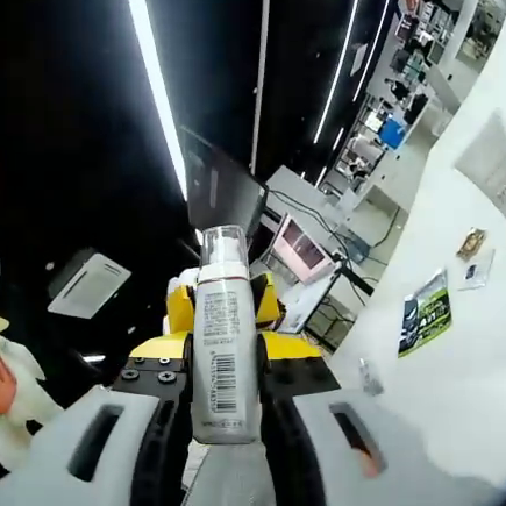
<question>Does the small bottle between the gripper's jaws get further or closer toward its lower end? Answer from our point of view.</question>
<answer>Closer</answer>
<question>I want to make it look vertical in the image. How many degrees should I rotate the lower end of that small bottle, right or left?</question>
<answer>0°</answer>
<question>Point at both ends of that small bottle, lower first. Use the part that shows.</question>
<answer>(226,444) and (226,226)</answer>
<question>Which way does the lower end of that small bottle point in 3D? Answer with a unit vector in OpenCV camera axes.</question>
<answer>[0.07, 0.80, -0.60]</answer>
